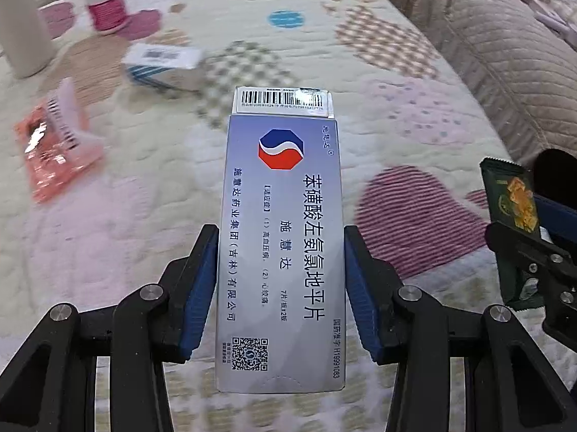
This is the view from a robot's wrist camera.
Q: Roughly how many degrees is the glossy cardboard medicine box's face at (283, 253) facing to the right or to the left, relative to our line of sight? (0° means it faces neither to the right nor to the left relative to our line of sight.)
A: 4° right
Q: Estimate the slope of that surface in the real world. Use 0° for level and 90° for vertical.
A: 9°
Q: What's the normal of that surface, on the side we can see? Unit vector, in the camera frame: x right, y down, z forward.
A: x=0.09, y=-0.25, z=-0.96
